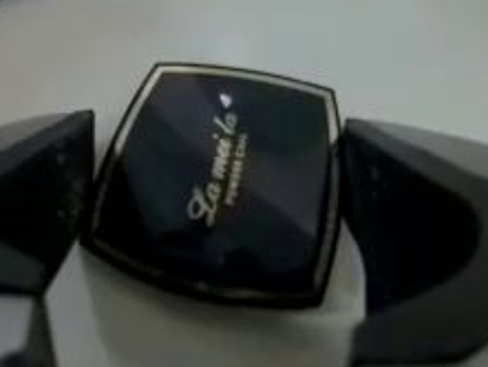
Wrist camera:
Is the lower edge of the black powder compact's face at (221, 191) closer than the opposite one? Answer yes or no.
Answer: yes
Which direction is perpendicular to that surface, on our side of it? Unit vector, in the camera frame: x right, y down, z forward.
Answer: [0.06, -0.19, -0.98]
